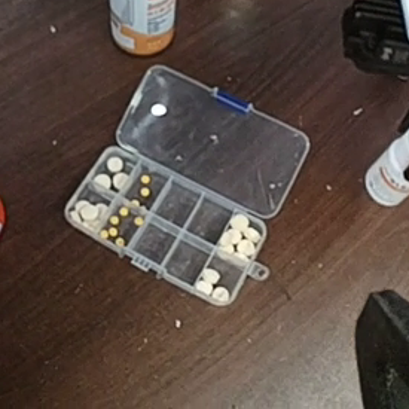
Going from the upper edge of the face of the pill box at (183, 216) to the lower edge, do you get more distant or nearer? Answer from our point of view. Nearer.
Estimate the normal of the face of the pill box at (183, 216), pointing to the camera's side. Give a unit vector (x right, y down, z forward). x=0.09, y=-0.28, z=-0.96
